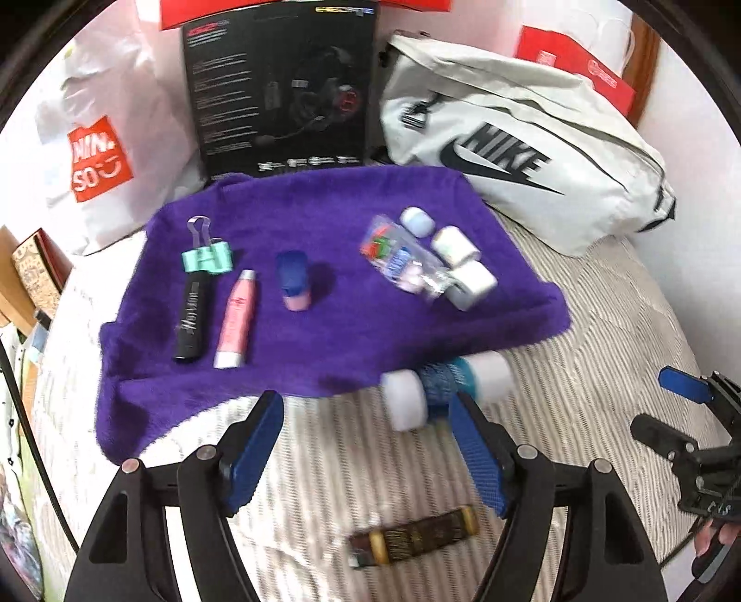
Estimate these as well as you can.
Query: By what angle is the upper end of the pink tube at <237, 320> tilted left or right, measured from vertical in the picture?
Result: 12° right
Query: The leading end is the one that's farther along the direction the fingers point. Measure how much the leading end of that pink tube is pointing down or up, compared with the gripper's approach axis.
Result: 42° up
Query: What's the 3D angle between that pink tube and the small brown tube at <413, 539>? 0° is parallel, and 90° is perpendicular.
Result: 81°
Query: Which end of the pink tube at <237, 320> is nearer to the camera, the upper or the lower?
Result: lower
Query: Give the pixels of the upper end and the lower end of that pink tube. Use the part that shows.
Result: <249, 269> and <228, 371>
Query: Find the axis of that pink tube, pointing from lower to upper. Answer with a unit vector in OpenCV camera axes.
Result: [-0.07, -0.80, 0.59]
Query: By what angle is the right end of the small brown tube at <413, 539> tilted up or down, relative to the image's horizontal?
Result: 16° up
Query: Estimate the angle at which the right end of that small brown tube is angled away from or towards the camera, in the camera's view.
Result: 10° away
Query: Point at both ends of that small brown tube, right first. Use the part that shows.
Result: <477, 516> and <346, 554>
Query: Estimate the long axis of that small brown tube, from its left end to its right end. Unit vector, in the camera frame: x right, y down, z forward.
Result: [0.97, -0.13, 0.20]
